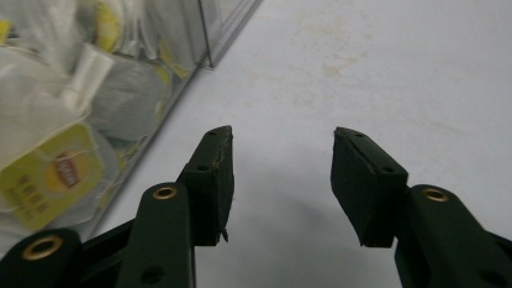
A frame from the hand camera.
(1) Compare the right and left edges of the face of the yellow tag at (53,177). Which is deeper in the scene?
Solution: right
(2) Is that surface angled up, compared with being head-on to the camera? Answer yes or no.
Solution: no
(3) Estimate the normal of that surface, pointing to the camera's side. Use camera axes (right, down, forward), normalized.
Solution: (0.94, 0.23, -0.27)
